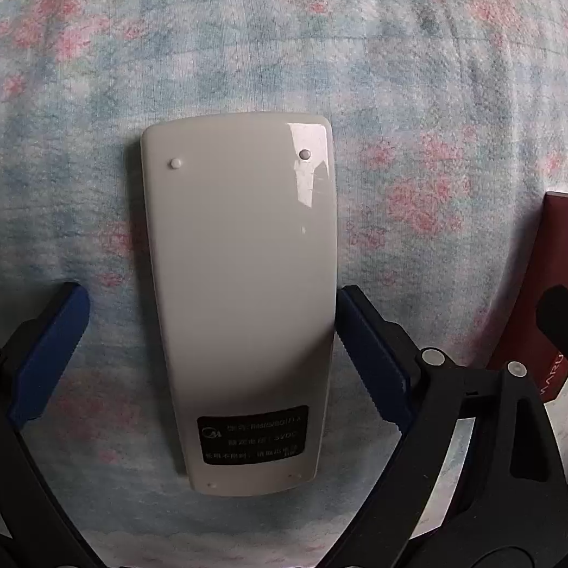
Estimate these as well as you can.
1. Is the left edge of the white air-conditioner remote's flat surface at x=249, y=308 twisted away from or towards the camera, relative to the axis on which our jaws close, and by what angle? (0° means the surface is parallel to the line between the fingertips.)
away by 1 degree
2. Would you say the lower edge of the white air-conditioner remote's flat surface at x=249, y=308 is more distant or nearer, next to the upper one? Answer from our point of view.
more distant
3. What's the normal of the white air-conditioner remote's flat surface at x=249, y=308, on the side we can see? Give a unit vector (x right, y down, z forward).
(0.20, 0.33, -0.92)
